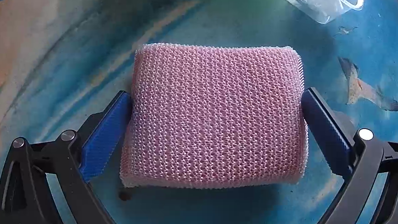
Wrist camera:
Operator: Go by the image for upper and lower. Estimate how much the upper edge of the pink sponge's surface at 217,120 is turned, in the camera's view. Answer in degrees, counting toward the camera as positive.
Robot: -10
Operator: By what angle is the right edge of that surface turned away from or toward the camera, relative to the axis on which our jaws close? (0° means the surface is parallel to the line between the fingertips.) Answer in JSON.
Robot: {"direction": "away", "degrees": 6}
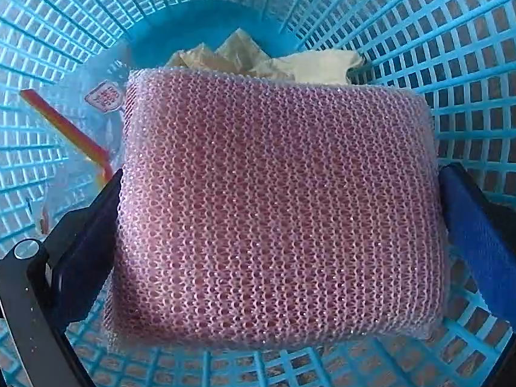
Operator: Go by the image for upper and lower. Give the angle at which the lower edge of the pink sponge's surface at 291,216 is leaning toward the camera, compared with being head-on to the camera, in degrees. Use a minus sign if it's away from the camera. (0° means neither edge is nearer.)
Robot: 2
